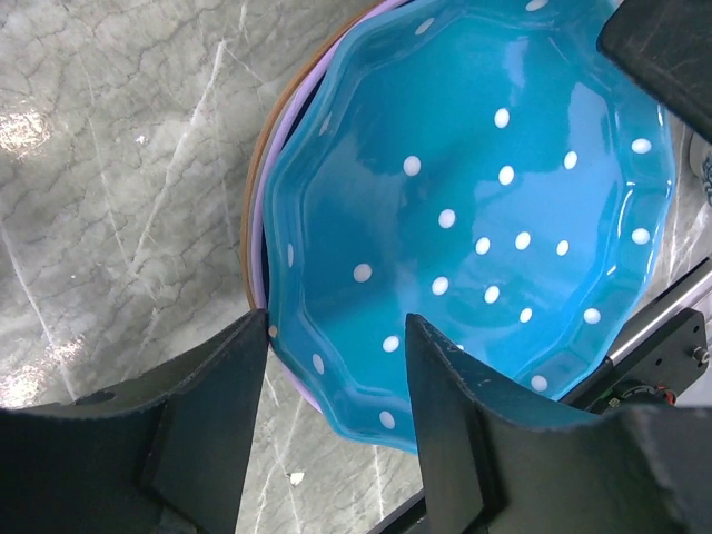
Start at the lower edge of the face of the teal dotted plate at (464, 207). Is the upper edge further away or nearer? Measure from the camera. Nearer.
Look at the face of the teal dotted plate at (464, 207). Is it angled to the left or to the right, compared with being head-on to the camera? Right.
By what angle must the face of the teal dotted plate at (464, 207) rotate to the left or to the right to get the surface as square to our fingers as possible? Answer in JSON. {"turn": "left", "degrees": 26}
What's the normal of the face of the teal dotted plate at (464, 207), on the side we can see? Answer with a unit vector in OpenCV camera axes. x=0.38, y=0.31, z=-0.87
